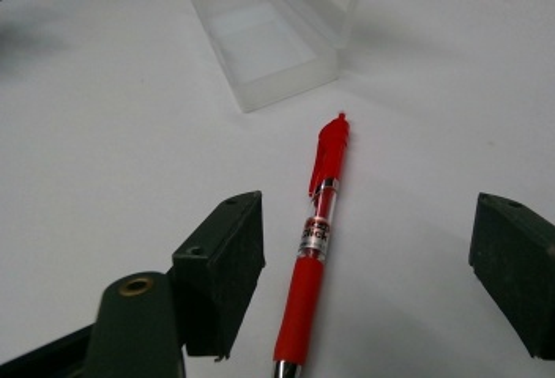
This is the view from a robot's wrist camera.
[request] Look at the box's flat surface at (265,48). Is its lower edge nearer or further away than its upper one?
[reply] nearer
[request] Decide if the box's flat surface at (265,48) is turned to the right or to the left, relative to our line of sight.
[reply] to the left
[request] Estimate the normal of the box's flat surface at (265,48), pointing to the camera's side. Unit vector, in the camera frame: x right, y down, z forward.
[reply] [-0.26, -0.63, -0.73]
